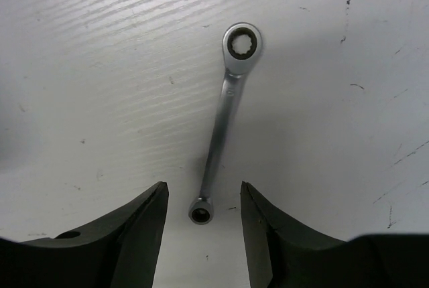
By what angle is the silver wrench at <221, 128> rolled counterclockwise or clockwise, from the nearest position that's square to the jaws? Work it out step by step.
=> Ends: upper <248, 23>; lower <197, 223>
Axis, lower to upper (right, down, forward): [0.22, -0.89, -0.40]
Fingers: [0.01, -0.74, 0.68]
Result: clockwise by 14°
